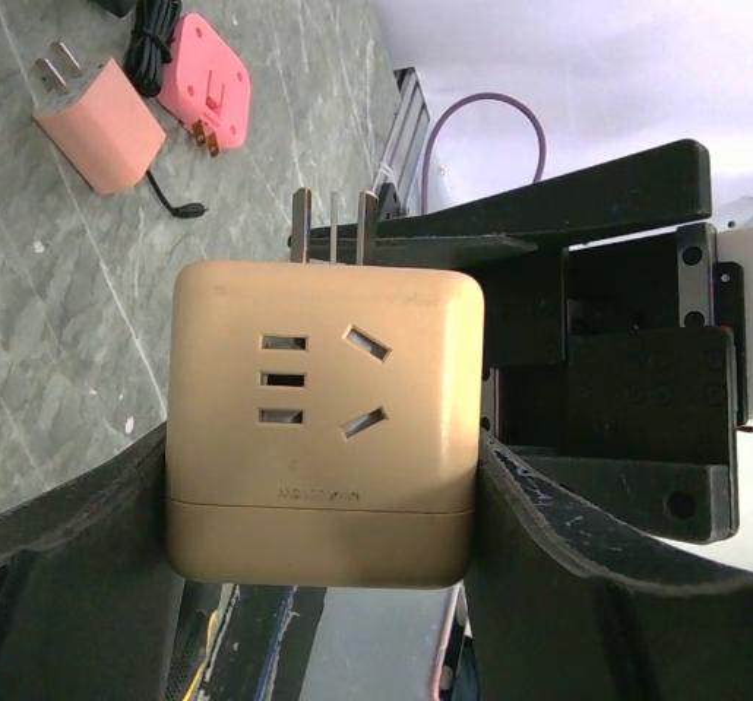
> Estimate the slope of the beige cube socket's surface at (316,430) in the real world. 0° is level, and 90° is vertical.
64 degrees
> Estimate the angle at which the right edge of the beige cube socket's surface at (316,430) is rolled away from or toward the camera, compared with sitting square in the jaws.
2 degrees away
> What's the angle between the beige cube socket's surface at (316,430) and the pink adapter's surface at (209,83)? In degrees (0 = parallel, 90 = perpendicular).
64 degrees
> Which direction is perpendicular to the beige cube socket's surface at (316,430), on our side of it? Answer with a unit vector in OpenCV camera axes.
(0.07, 0.05, -1.00)
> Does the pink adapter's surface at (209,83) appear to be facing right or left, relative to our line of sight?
right
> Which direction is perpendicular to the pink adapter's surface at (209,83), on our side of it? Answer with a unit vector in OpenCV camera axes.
(0.92, -0.01, -0.38)
